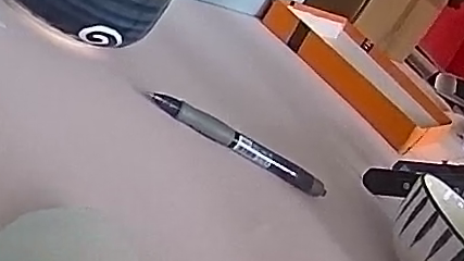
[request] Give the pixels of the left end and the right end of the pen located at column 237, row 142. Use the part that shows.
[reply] column 147, row 93 and column 325, row 193
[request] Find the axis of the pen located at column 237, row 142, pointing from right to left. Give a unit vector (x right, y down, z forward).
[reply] x=-0.76, y=-0.40, z=-0.52
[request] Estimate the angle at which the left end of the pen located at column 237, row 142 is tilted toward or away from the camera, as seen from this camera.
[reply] Toward by 32 deg
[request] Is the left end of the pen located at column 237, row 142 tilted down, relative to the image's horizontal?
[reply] No
